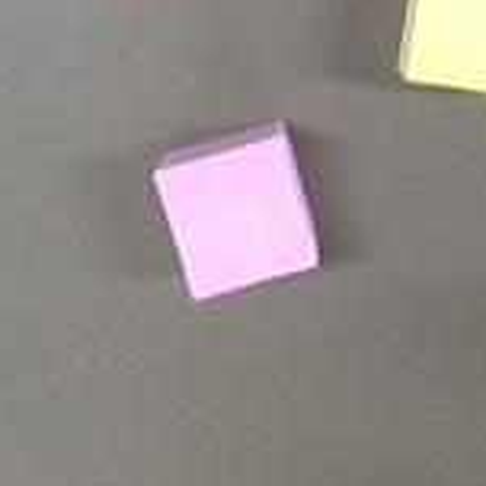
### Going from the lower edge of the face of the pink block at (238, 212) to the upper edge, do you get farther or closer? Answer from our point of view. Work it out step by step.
Normal (right, down, forward): x=-0.05, y=0.22, z=-0.98
Result: closer

